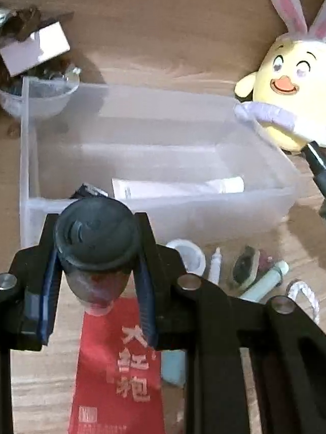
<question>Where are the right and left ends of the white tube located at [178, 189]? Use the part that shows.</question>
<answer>[243, 185] and [112, 192]</answer>
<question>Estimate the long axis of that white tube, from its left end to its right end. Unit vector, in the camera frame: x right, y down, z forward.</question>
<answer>[0.94, -0.06, 0.34]</answer>
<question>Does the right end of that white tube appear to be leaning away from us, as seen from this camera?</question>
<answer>Yes.</answer>
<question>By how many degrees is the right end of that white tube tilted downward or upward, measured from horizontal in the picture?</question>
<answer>3 deg up.</answer>
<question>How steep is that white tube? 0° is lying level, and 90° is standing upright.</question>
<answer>5 deg.</answer>
